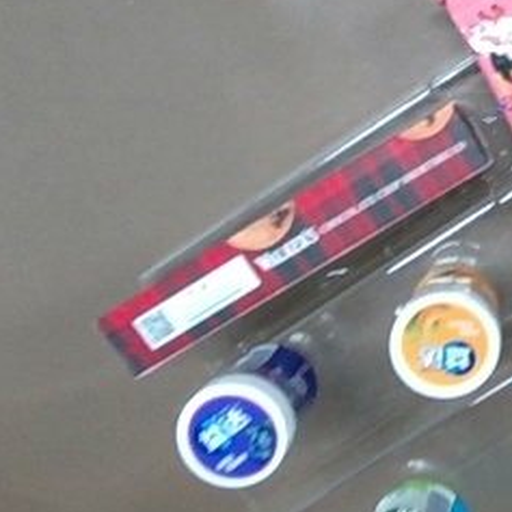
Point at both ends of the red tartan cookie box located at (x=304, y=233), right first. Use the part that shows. (x=476, y=133) and (x=112, y=344)
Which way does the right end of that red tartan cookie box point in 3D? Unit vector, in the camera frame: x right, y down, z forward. [0.80, -0.49, -0.34]
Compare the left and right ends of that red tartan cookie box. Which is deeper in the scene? left
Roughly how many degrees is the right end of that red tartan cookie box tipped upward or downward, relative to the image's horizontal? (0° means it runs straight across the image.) 30° up
